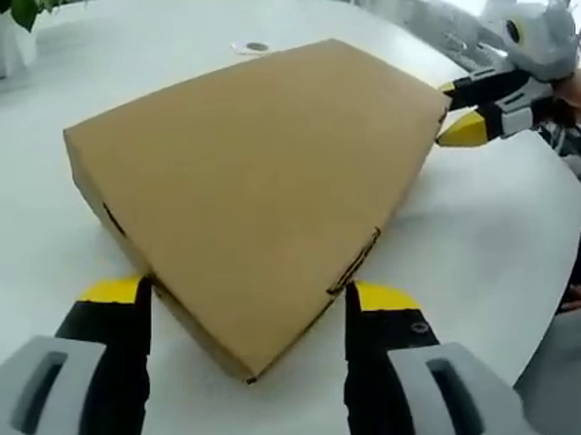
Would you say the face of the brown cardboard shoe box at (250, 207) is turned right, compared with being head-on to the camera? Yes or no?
yes
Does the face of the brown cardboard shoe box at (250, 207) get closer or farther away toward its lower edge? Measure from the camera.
closer
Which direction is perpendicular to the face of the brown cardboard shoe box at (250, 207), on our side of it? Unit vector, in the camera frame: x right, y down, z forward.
[0.22, -0.54, -0.81]
